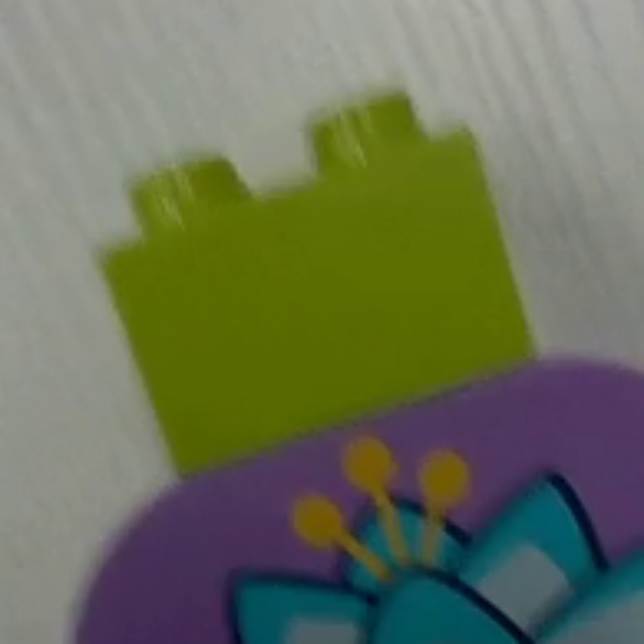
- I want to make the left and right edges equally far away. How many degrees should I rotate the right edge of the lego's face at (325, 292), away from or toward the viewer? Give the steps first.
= Normal (right, down, forward): [-0.02, 0.00, -1.00]
Result: turn it 1 degree away from the viewer
